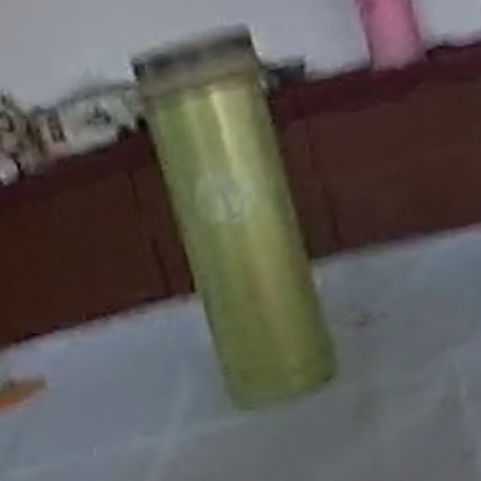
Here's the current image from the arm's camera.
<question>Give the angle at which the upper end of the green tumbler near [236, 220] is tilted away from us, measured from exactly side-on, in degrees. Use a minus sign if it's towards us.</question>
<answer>-10</answer>
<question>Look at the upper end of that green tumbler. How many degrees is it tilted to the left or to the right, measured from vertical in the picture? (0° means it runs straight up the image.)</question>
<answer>left by 14°</answer>
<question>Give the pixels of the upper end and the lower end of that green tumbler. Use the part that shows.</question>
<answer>[191, 40] and [284, 399]</answer>
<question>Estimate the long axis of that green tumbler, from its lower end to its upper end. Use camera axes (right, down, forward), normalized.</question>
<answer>x=-0.25, y=-0.95, z=-0.19</answer>
